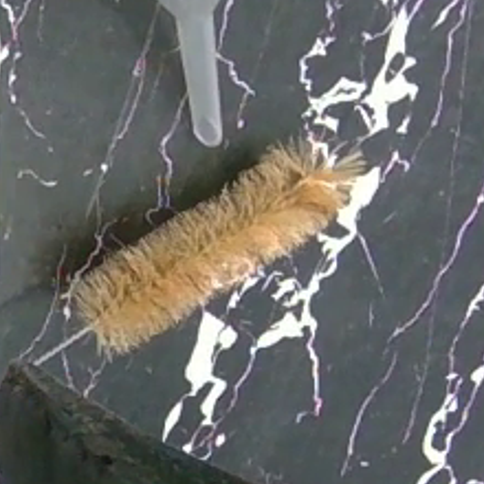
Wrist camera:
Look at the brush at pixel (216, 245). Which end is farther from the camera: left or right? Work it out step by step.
Ends: right (357, 154); left (88, 327)
Axis, left to right (right, down, forward): x=0.71, y=-0.50, z=0.49
Result: Right
